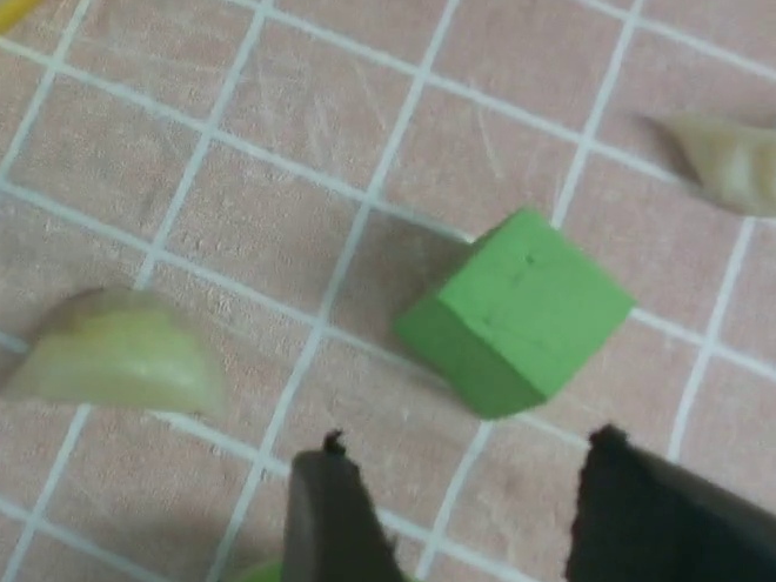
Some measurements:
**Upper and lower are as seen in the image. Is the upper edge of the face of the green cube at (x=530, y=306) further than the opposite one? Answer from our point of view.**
Yes.

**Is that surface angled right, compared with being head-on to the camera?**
Yes.

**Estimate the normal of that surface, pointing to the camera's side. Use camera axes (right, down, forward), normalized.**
x=0.33, y=-0.26, z=-0.91

